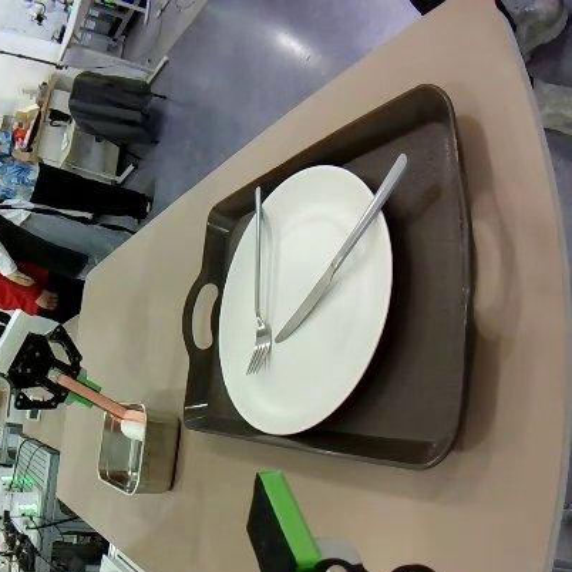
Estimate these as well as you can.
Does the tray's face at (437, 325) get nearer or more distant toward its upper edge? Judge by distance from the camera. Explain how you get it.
Normal (right, down, forward): [-0.74, -0.23, -0.64]
Result: More distant

